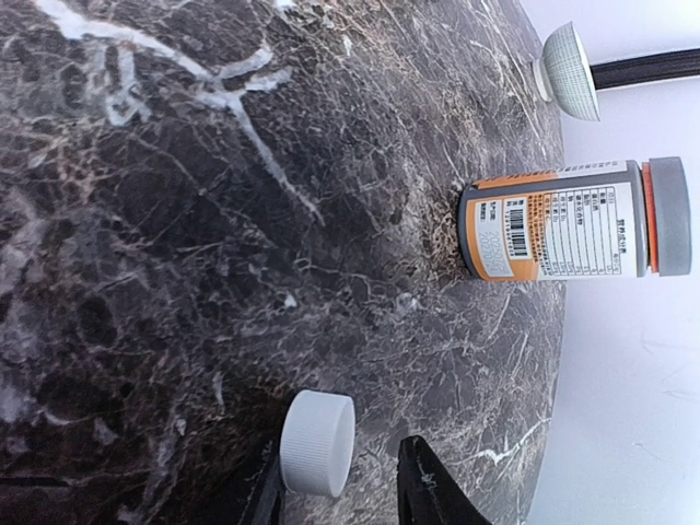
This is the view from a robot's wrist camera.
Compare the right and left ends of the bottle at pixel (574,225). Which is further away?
left
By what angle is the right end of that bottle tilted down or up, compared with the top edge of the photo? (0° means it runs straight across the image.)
up by 5 deg
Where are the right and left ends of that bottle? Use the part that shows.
(690,215) and (458,235)
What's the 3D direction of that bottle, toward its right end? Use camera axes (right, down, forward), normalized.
[0.72, -0.05, -0.69]
